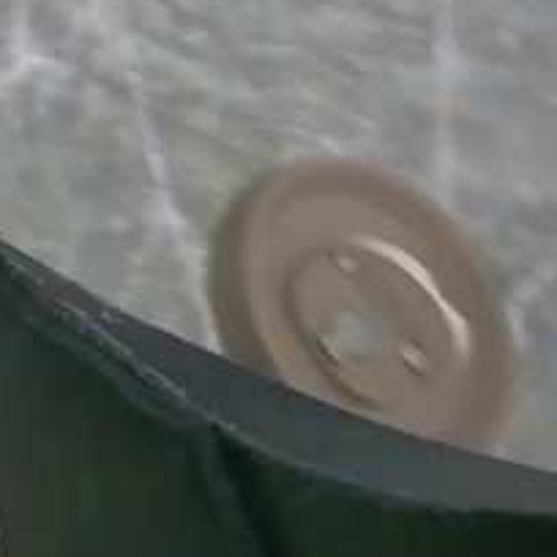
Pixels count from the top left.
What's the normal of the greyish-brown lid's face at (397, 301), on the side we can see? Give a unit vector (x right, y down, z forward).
(0.67, -0.28, -0.69)
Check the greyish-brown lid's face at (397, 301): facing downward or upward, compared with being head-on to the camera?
up
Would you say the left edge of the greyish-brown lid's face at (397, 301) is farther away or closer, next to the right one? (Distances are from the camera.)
closer
